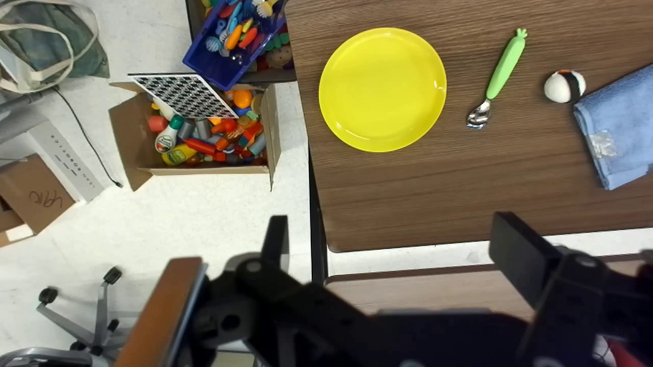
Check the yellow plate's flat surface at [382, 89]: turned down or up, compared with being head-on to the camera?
down
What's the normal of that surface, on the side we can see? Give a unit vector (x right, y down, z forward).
x=-0.09, y=0.45, z=-0.89
